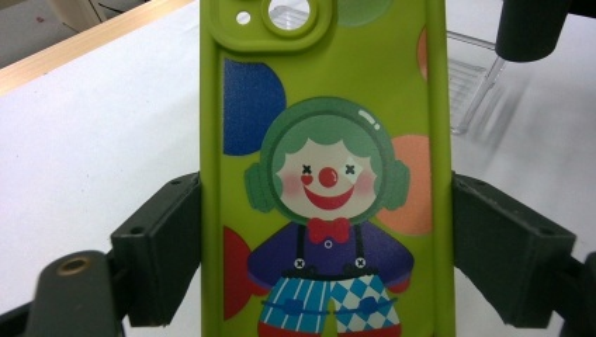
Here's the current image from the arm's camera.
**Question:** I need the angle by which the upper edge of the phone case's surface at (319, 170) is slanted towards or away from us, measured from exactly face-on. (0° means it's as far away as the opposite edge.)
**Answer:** 1° away

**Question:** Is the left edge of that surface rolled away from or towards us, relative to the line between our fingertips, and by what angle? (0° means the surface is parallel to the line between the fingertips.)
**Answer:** 0°

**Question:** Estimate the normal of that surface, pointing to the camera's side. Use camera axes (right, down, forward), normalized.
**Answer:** (0.00, -0.02, -1.00)

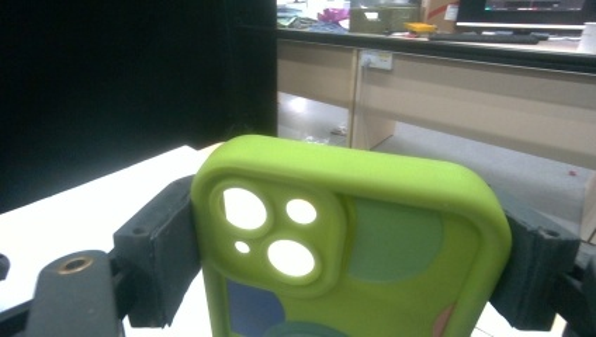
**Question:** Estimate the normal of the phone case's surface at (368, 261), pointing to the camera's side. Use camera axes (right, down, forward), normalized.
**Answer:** (-0.20, 0.37, -0.91)

